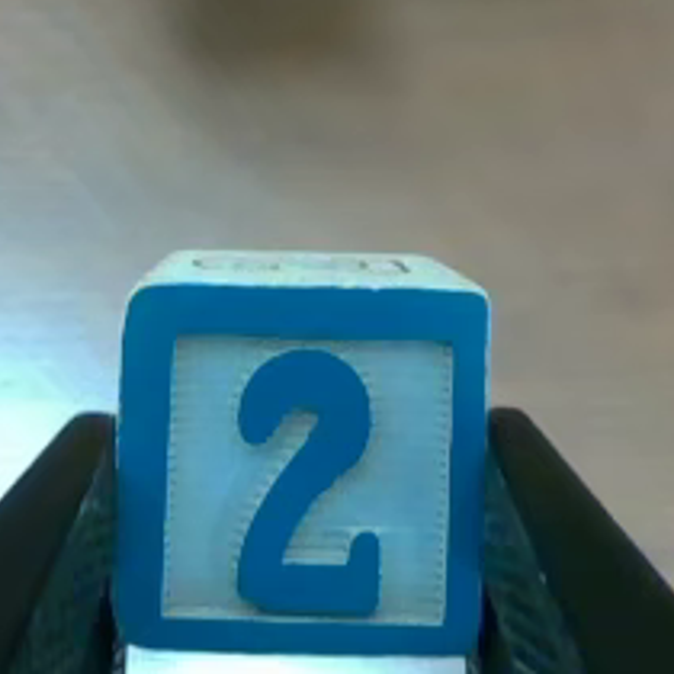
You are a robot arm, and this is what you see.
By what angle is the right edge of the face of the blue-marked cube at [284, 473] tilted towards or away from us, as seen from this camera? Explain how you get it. Normal (right, down, forward): [0.06, 0.15, -0.99]
Result: away by 1 degree
